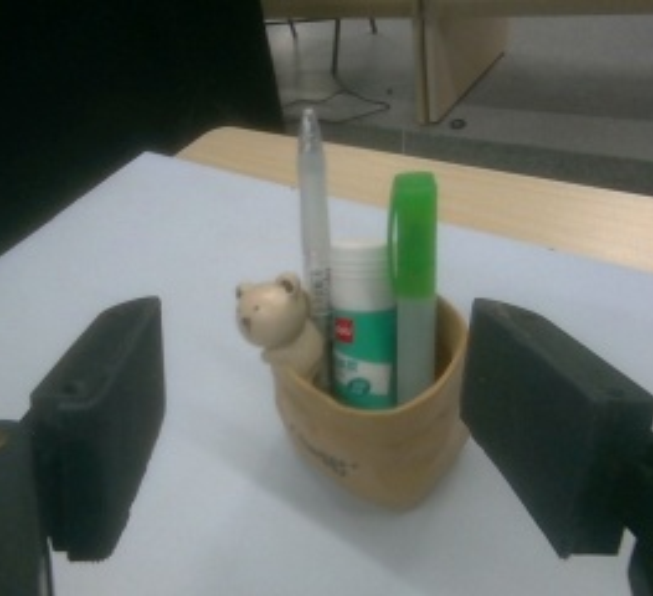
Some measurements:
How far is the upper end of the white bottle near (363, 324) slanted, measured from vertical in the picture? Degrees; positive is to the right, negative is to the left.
-2

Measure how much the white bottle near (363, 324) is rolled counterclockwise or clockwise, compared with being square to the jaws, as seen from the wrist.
counterclockwise by 5 deg

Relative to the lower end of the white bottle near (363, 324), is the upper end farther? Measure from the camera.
no

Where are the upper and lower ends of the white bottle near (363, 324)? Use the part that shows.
(360, 241) and (366, 408)

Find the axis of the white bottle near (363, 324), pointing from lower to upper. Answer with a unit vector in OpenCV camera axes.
[-0.05, -0.97, -0.24]

